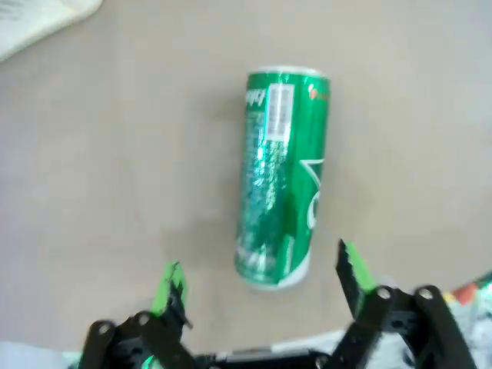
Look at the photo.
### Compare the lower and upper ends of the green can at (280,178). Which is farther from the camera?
Lower.

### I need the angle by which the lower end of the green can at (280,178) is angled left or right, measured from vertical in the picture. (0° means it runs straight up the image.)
Left by 5 degrees.

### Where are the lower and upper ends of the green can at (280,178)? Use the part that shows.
(269,289) and (289,66)

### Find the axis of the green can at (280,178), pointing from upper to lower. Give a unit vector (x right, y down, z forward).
(-0.06, 0.98, 0.21)

